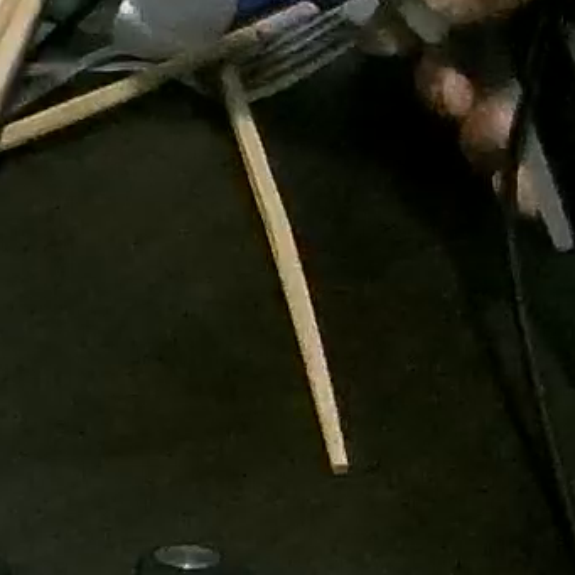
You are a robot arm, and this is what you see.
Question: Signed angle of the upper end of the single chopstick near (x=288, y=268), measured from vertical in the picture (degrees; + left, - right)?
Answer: 16

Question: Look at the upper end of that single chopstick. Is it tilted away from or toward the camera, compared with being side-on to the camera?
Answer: Away.

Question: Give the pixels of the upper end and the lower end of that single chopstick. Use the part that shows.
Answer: (x=221, y=65) and (x=340, y=474)

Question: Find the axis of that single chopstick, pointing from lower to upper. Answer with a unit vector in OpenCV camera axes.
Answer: [-0.22, -0.67, 0.71]

